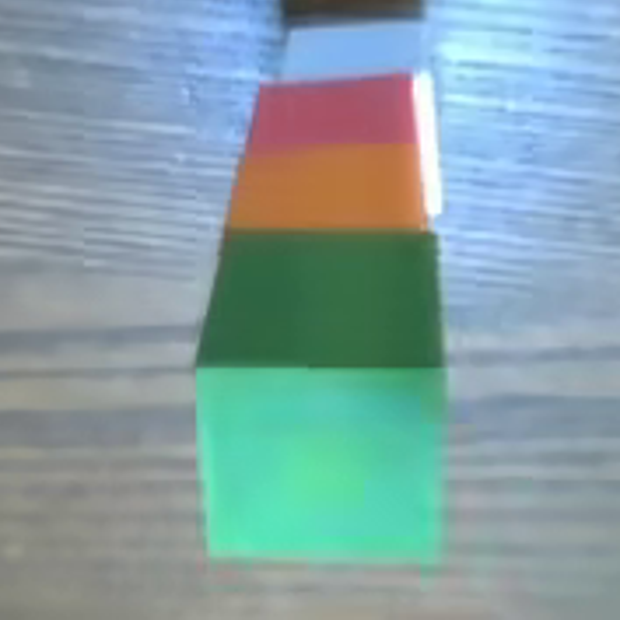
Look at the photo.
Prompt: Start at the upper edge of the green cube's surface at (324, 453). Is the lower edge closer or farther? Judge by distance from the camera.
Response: Farther

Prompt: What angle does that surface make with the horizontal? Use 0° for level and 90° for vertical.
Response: 6°

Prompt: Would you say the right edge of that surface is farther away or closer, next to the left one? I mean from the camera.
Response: Closer

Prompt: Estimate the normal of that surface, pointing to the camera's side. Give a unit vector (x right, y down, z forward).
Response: [-0.14, 0.54, -0.83]

